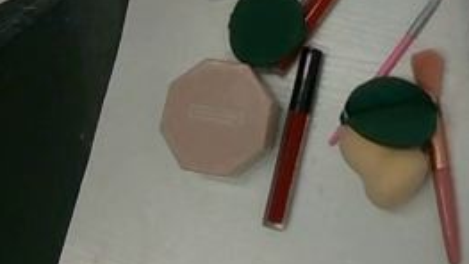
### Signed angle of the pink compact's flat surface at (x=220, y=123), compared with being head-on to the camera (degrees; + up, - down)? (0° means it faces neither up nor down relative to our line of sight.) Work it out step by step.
Normal (right, down, forward): [-0.24, -0.04, -0.97]
Result: 3

